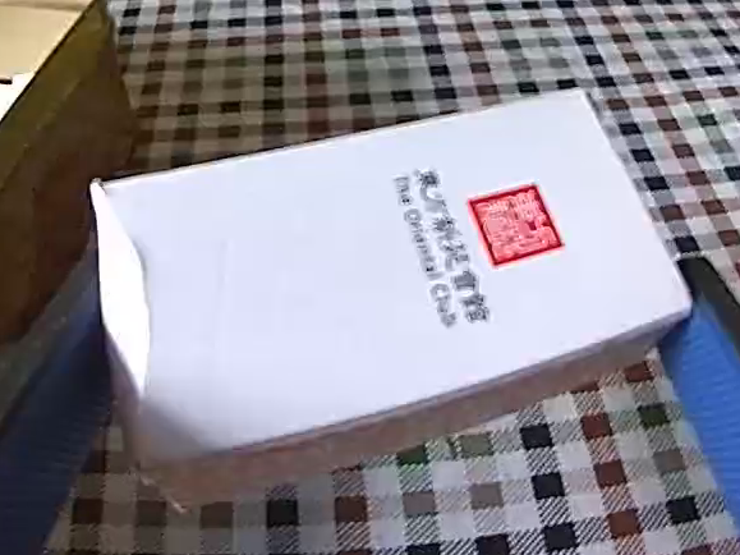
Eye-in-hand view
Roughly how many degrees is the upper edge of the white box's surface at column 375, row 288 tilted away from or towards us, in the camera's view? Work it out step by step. Normal (right, down, forward): [0.05, -0.36, -0.93]
Result: 20° away
